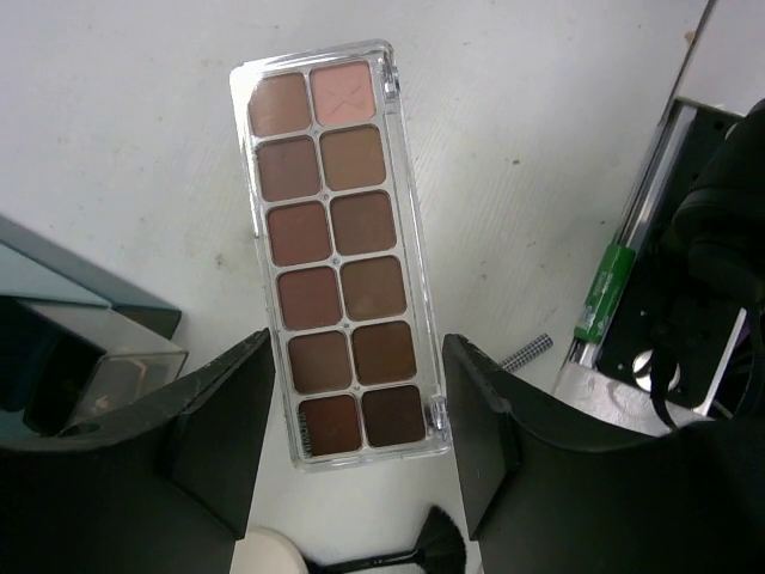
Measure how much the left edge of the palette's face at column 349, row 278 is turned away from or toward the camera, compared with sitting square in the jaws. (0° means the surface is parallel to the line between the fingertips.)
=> away by 1 deg
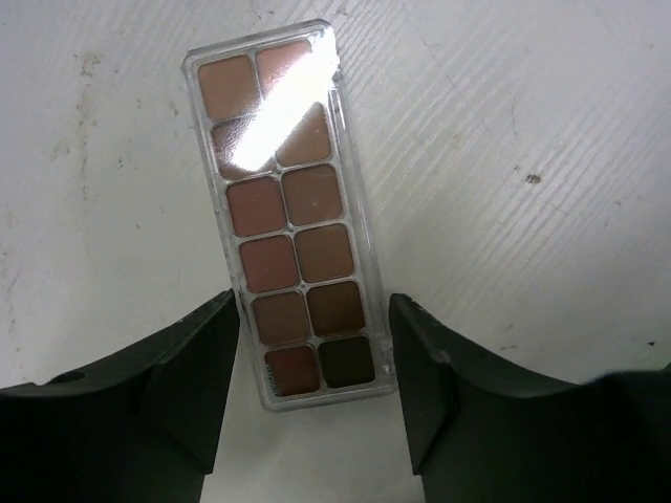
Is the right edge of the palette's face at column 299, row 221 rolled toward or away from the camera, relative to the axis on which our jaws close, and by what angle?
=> toward by 3 deg
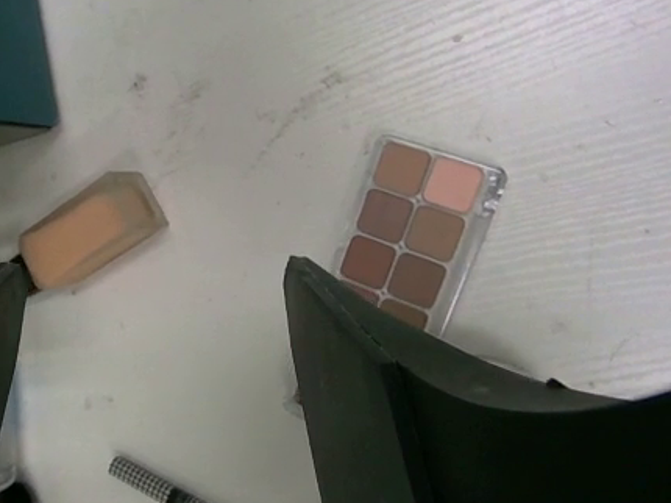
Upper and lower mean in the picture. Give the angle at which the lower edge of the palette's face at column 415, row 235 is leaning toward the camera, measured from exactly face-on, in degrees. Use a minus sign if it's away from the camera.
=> -4
